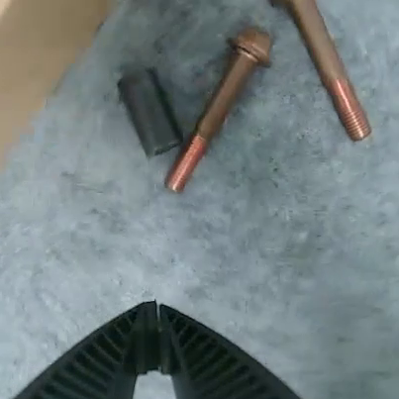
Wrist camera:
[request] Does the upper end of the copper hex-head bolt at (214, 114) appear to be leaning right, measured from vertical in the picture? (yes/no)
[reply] yes
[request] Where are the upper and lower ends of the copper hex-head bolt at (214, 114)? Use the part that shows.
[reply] (263, 31) and (170, 189)
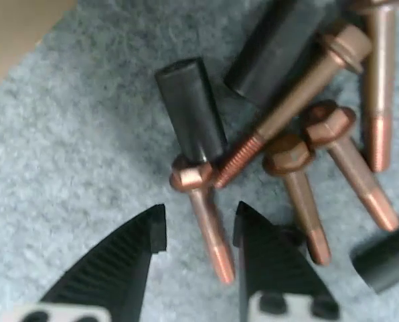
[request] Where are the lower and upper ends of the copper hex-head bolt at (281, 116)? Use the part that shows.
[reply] (214, 185) and (362, 31)
